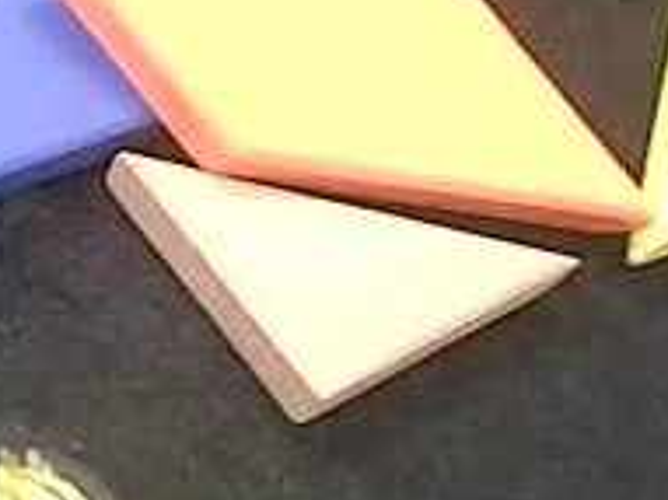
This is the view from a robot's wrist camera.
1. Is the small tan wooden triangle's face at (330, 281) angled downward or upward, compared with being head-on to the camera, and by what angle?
24° up
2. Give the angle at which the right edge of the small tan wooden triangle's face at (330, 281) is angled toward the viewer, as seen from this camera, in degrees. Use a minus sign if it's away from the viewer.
-22
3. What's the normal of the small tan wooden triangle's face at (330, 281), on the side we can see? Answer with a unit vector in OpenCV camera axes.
[0.34, -0.39, -0.85]
